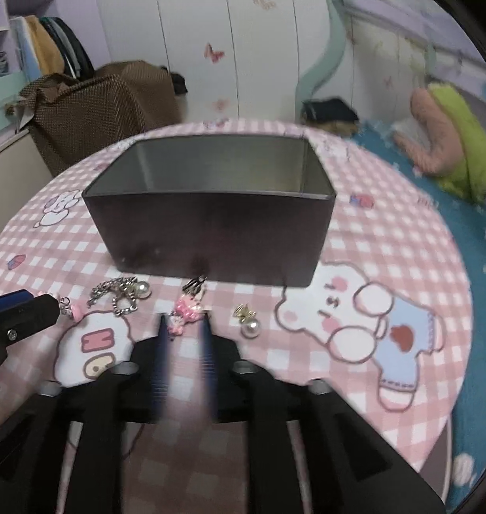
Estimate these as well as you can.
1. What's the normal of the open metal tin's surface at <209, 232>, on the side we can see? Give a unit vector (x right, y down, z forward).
[-0.07, 0.71, -0.70]
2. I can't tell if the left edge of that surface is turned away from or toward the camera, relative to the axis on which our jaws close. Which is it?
away from the camera
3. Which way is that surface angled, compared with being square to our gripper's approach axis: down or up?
down
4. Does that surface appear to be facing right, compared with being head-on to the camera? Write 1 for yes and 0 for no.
0
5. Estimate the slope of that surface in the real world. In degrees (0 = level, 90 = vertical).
89 deg
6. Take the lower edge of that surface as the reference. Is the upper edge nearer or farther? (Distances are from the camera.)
nearer
